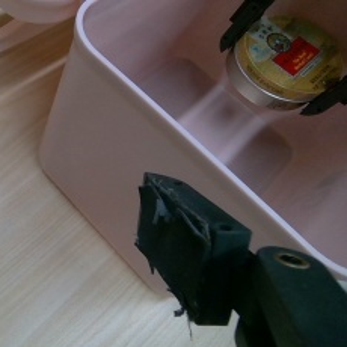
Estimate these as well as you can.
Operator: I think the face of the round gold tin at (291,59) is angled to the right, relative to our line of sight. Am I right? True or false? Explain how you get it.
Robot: Normal (right, down, forward): [0.37, -0.35, -0.86]
Result: true
